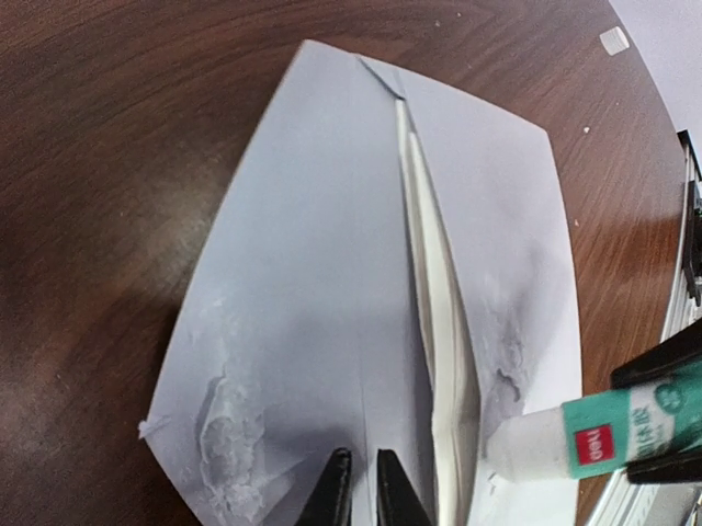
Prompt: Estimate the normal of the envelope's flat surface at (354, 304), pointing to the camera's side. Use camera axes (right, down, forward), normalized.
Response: x=0.44, y=-0.15, z=-0.89

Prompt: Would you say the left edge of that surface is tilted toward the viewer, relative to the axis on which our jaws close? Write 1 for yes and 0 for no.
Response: 1

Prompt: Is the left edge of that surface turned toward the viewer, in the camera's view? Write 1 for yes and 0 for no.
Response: 1

